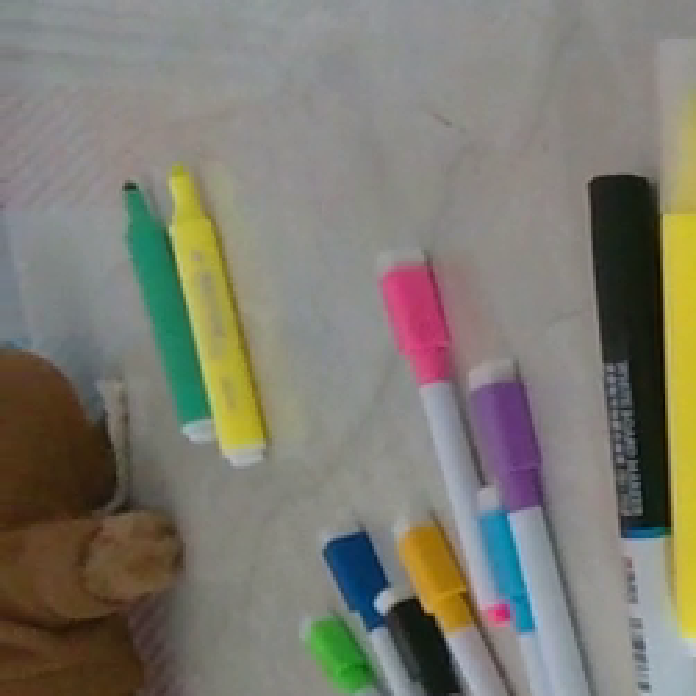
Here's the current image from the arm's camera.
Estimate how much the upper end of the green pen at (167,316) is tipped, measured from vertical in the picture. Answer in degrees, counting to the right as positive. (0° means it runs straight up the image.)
-15
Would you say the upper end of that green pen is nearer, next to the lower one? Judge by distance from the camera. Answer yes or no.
No
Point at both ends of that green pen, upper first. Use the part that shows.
(133,183) and (201,444)
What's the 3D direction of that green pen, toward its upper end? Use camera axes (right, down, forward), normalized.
[-0.23, -0.89, 0.39]
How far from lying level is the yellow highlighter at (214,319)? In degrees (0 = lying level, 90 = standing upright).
0°
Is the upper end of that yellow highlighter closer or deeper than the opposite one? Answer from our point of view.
Deeper
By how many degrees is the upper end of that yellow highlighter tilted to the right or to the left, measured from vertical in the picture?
14° to the left
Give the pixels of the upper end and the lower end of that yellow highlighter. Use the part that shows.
(175,167) and (251,464)
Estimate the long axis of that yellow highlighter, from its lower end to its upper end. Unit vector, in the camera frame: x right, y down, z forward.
[-0.22, -0.94, 0.26]
